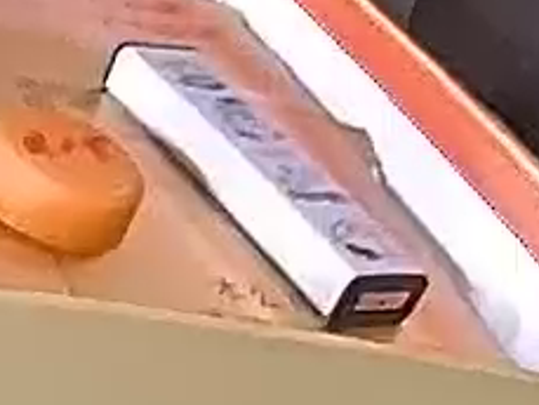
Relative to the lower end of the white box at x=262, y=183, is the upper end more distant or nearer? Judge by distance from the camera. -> More distant.
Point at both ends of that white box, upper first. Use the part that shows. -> x=121, y=44 and x=395, y=329
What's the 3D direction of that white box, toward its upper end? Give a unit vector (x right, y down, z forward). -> [-0.59, -0.61, 0.53]
